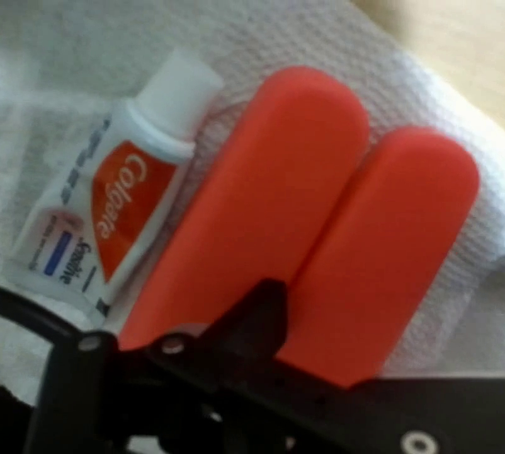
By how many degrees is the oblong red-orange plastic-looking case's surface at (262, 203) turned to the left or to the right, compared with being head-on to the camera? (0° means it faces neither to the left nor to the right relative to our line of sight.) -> To the right by 6°.
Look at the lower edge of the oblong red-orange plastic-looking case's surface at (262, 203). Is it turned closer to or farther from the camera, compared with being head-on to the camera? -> Farther from the camera.
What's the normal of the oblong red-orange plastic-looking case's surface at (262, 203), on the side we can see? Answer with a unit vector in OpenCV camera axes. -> (0.08, 0.33, -0.94)
